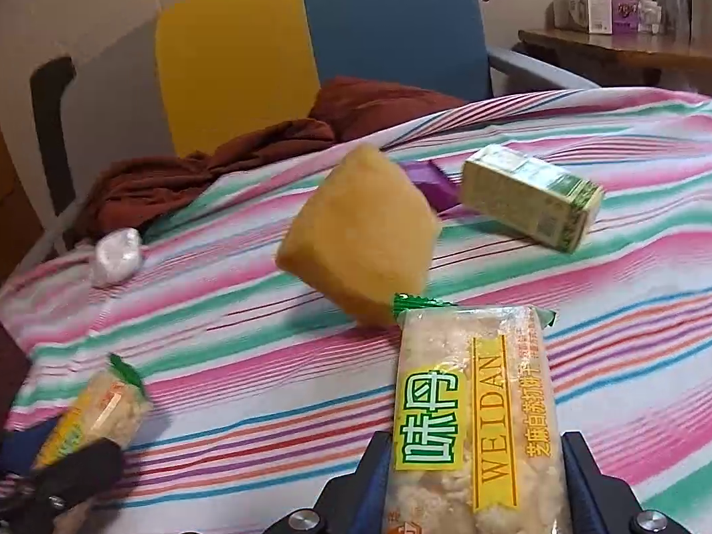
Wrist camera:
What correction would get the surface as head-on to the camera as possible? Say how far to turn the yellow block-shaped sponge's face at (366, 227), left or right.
Turn it left by 23°.

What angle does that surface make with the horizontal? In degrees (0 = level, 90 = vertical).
55°.

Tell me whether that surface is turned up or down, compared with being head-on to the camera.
Up.

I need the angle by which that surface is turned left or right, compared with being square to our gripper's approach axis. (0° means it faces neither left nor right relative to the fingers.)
Right by 39°.

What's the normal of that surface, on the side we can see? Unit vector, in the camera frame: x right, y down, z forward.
x=0.35, y=-0.24, z=-0.90

